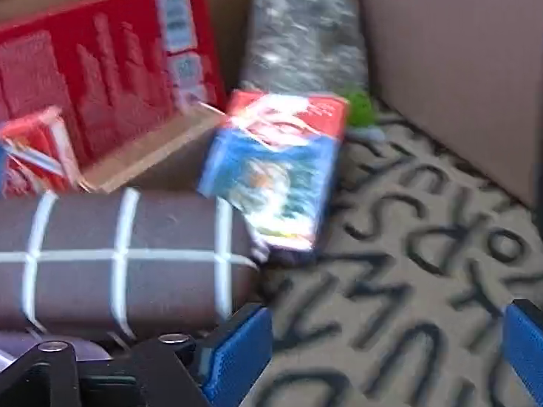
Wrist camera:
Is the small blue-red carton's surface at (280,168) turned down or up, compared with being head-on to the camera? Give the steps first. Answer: Normal (right, down, forward): [-0.16, -0.54, -0.82]
Result: up
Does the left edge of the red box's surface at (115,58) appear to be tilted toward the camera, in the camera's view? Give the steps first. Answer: Normal (right, down, forward): [0.43, 0.33, -0.84]
Result: yes
